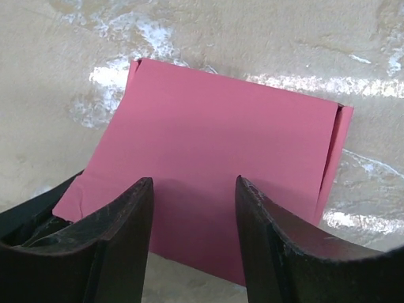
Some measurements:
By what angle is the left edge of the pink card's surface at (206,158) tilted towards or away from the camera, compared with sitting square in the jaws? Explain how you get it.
Normal (right, down, forward): [-0.12, -0.35, -0.93]
Line between the fingertips: [1.00, 0.00, 0.02]
Result: 8 deg away from the camera.
